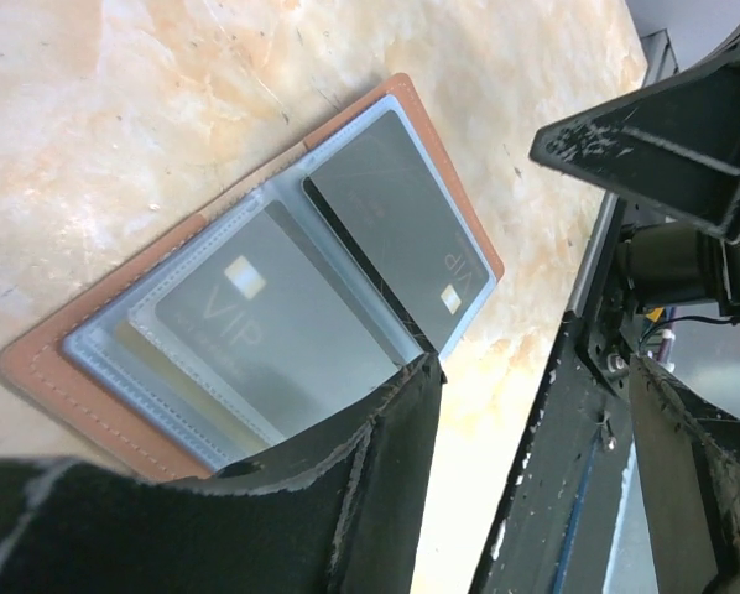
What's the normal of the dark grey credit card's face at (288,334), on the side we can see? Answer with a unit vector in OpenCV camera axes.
[0.62, -0.05, -0.78]

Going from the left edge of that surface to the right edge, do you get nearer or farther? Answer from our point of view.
Farther

